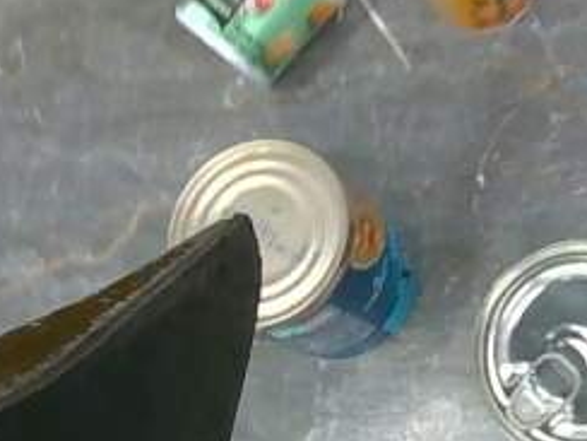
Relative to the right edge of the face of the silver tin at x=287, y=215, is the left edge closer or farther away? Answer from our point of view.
farther away
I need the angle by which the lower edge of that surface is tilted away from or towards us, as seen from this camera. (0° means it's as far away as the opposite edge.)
towards by 14°
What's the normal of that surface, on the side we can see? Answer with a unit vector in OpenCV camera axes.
[-0.39, -0.22, -0.89]
